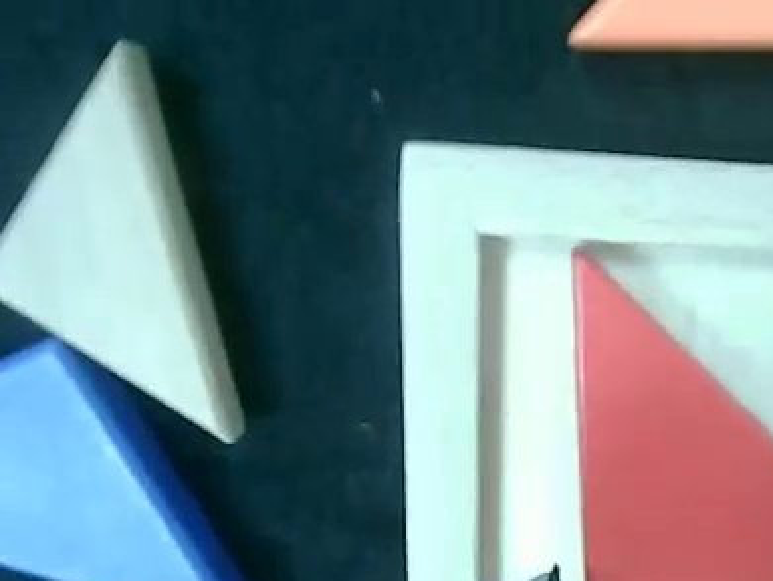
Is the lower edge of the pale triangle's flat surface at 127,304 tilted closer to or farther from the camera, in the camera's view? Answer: farther
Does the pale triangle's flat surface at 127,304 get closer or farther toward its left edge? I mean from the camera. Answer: farther
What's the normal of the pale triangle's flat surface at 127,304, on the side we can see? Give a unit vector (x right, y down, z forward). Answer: x=-0.17, y=0.15, z=-0.97
